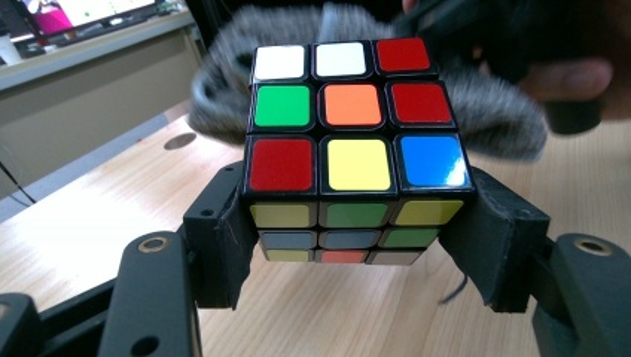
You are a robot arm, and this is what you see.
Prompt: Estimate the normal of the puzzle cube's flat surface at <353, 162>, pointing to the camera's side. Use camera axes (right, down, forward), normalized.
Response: [-0.01, -0.42, -0.91]

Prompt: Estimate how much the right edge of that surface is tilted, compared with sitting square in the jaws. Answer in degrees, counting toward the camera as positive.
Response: 1

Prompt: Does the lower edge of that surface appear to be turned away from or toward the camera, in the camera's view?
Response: toward the camera

